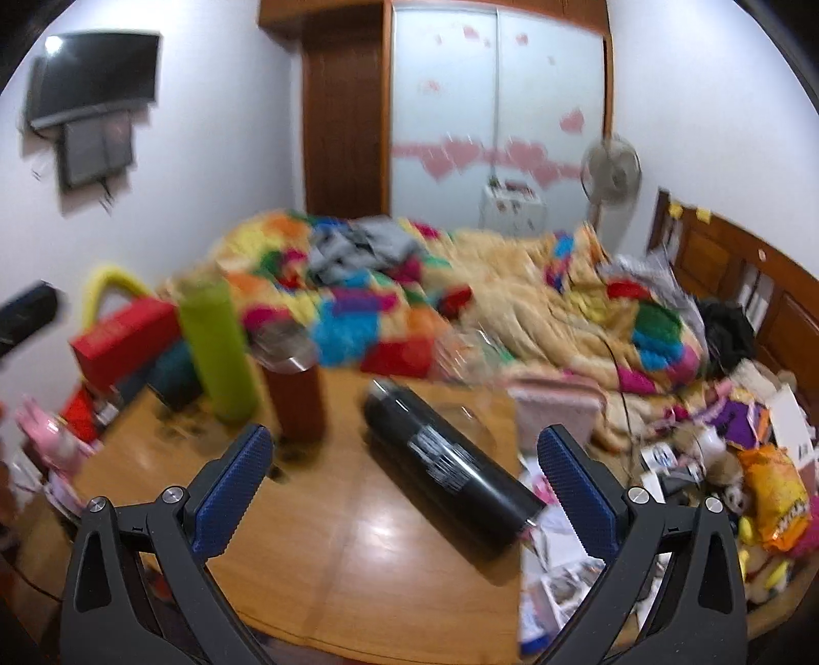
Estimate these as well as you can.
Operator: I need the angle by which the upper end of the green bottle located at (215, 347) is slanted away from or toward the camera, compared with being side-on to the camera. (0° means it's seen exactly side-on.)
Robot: toward the camera by 28°
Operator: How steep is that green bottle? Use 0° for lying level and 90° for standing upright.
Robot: 87°
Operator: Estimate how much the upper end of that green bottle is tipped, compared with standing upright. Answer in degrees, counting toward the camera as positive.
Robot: -3
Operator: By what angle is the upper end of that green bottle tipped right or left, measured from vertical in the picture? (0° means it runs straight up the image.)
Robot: left by 16°
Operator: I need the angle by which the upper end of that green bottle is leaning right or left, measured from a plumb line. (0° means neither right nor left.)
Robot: right by 2°
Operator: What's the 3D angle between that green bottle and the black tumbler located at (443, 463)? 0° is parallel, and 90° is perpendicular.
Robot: 87°
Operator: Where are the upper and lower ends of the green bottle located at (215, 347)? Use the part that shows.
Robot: (198, 270) and (241, 422)
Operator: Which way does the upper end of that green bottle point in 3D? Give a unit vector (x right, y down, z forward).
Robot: x=0.04, y=-0.88, z=-0.48
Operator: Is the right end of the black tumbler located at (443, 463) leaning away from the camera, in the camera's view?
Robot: no
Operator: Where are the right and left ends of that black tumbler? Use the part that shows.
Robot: (523, 535) and (367, 387)
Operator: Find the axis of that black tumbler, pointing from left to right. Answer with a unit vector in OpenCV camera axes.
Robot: x=0.62, y=0.44, z=-0.65
